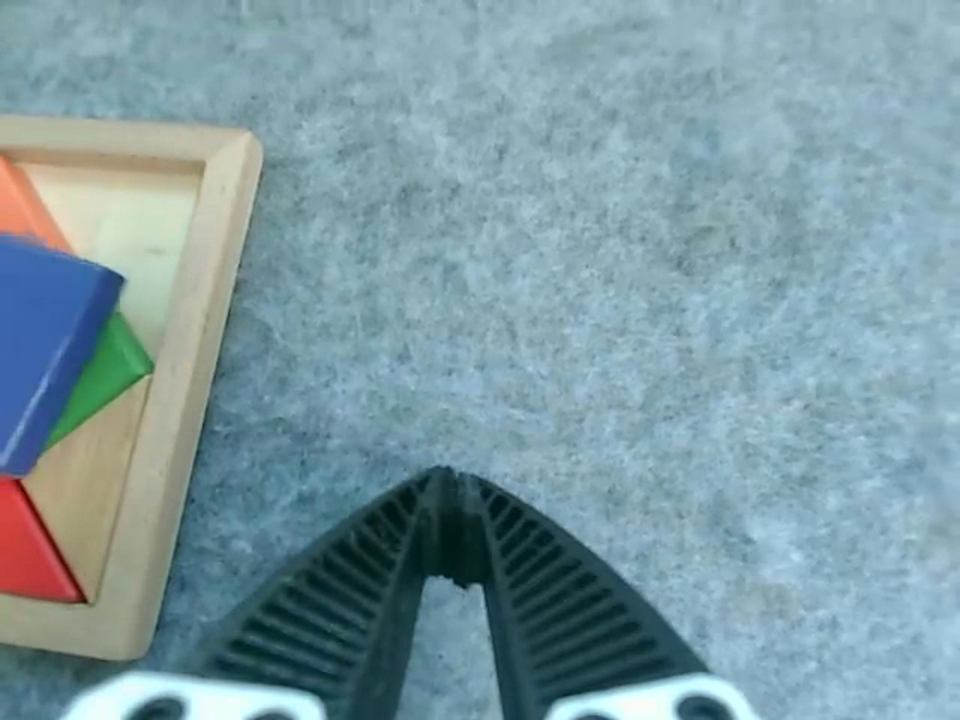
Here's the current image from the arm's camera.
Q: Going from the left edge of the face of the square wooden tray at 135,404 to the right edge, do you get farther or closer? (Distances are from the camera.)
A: Closer
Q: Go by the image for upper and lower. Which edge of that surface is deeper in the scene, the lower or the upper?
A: Upper
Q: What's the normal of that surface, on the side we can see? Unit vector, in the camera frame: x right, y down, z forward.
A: x=-0.10, y=-0.25, z=-0.96
